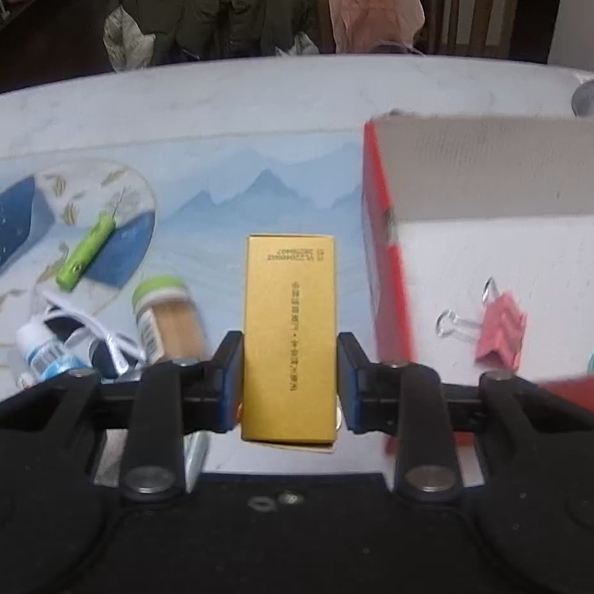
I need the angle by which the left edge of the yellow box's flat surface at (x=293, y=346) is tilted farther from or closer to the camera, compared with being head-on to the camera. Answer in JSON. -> {"direction": "farther", "degrees": 1}
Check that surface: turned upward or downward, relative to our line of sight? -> up
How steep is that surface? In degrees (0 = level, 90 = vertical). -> 20°
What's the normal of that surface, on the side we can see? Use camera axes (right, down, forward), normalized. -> x=-0.01, y=-0.26, z=-0.97
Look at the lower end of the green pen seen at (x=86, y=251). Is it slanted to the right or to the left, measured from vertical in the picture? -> left
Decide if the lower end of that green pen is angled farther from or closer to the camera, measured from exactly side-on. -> closer
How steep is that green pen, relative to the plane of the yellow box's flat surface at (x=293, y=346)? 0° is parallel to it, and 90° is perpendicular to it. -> 16°
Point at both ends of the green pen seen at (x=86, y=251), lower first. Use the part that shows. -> (x=58, y=289) and (x=114, y=214)
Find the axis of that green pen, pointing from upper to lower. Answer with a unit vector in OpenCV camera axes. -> x=-0.36, y=0.79, z=-0.50
